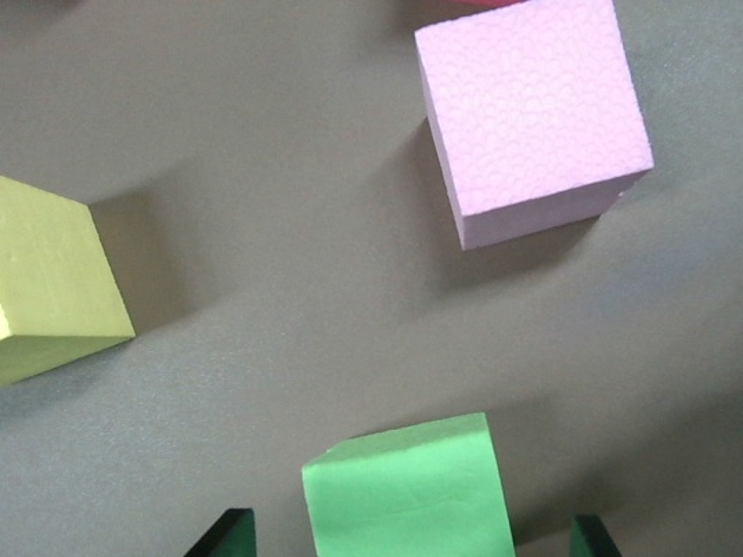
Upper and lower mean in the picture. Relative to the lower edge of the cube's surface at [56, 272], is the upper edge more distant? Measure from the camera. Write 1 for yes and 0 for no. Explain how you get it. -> Normal (right, down, forward): (0.93, -0.35, -0.11)
Result: 1
